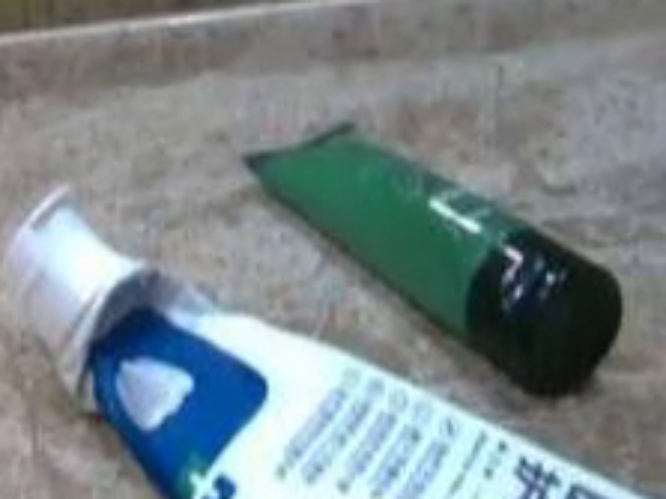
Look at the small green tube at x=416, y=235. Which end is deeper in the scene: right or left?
Left
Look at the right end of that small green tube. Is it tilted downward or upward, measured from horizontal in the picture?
Down
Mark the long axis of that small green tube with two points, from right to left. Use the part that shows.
x=605, y=357 and x=259, y=132
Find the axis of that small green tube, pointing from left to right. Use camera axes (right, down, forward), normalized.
x=0.58, y=0.38, z=-0.72
